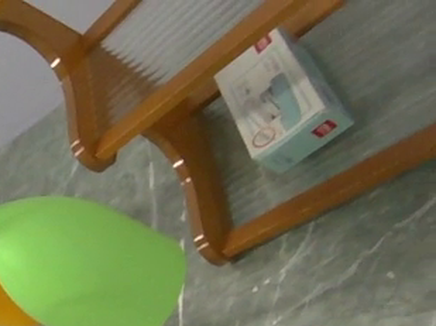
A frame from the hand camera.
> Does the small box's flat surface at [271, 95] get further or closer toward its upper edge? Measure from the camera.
Further.
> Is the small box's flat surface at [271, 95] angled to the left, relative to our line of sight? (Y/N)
Y
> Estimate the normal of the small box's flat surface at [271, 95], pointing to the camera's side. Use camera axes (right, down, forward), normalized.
[-0.60, -0.40, -0.69]
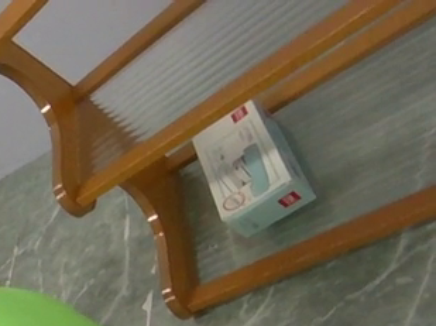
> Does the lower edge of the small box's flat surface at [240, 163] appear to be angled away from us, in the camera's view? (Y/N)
N
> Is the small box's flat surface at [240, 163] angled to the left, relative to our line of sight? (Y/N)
Y
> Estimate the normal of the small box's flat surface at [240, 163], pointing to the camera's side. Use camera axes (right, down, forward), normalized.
[-0.55, -0.50, -0.66]
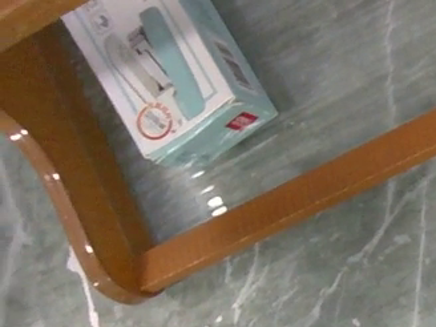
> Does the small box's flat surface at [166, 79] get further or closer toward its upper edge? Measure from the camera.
Further.
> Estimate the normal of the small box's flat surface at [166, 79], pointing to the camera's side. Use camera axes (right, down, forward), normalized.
[-0.59, -0.14, -0.79]
